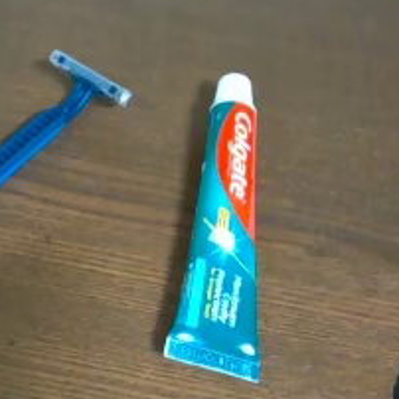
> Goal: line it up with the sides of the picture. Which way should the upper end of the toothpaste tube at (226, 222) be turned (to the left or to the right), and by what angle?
Turn it left by 5 deg
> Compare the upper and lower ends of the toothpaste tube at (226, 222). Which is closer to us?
Lower
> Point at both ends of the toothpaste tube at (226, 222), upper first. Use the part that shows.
(239, 74) and (212, 374)
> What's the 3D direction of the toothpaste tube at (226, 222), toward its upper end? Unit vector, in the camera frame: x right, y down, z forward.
[0.10, -0.81, 0.57]
